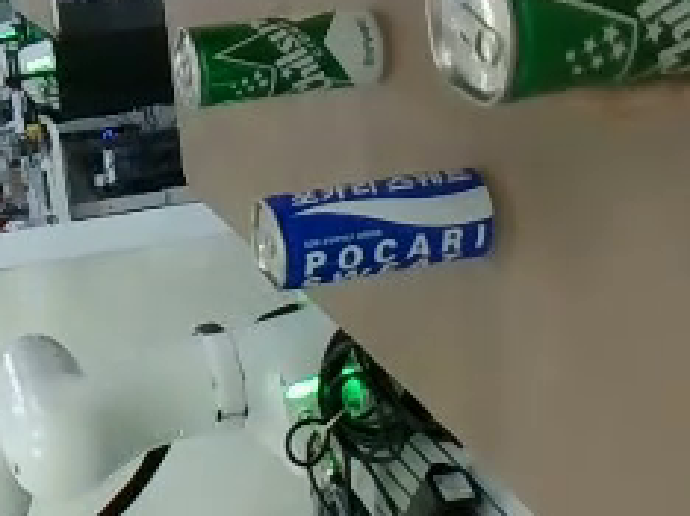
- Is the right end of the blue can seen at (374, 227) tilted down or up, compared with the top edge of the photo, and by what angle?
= 9 degrees up
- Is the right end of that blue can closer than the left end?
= No
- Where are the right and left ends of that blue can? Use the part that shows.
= (493, 209) and (255, 247)
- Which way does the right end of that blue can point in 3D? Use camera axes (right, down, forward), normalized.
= x=0.91, y=-0.16, z=0.38
